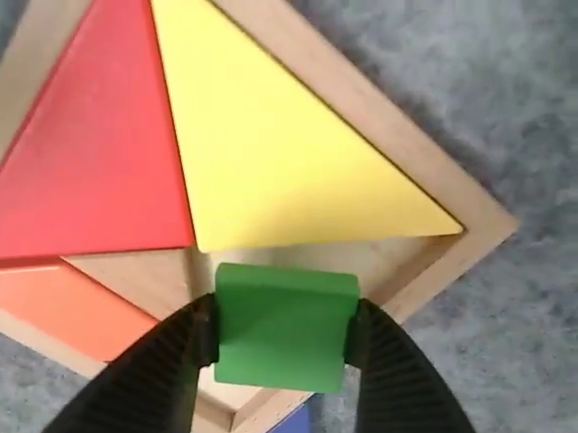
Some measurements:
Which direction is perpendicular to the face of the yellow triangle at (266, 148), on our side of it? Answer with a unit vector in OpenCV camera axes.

[0.02, 0.40, -0.92]

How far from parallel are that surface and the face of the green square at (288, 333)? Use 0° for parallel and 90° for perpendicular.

4 deg

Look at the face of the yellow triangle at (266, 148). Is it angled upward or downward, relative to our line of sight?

Downward

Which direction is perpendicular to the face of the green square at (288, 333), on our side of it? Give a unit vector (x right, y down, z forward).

[-0.05, 0.38, -0.93]

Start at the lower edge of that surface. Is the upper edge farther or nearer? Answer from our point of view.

Nearer

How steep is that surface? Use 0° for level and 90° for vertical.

4 deg

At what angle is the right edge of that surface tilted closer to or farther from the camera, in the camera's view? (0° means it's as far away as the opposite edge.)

4 deg closer to the camera

